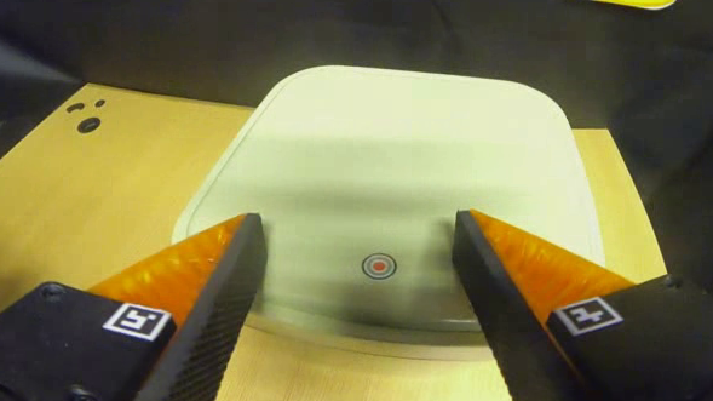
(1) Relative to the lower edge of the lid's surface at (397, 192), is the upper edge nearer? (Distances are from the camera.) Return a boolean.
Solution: False
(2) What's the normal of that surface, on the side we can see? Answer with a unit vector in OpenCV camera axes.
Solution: (-0.04, -0.58, -0.82)
